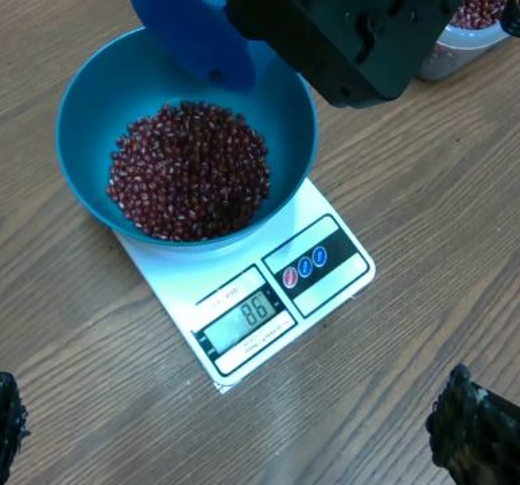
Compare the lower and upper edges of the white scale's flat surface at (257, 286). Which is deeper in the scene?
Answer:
upper
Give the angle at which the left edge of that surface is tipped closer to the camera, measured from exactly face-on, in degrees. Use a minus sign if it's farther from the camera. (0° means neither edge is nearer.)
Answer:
7
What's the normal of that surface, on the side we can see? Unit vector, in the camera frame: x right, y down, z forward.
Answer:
[0.13, -0.26, -0.96]
